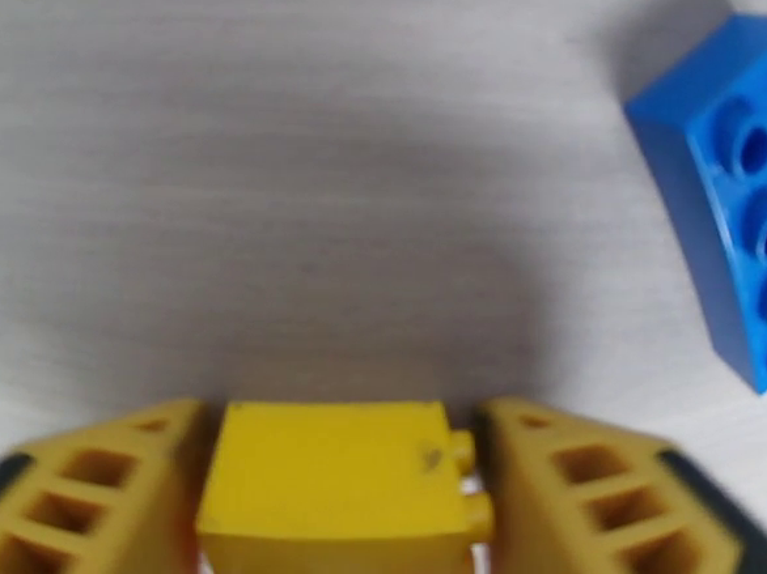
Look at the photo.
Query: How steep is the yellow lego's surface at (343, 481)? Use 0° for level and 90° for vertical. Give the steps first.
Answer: Normal (right, down, forward): (0.00, -0.91, -0.41)
Up: (0.07, 0.45, -0.89)
Result: 88°
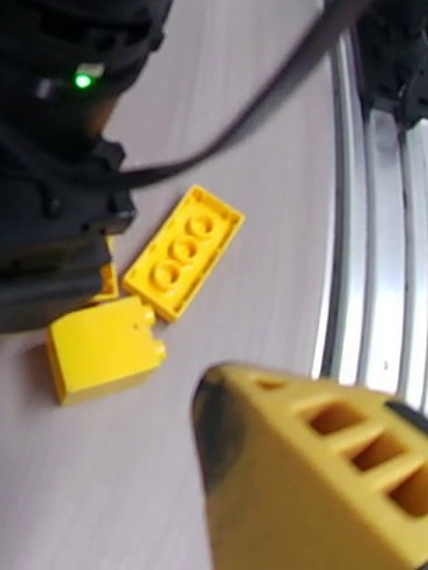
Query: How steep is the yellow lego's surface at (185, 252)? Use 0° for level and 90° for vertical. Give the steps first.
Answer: Normal (right, down, forward): (0.31, -0.35, -0.88)
Up: (0.28, -0.37, -0.88)
Result: 2°
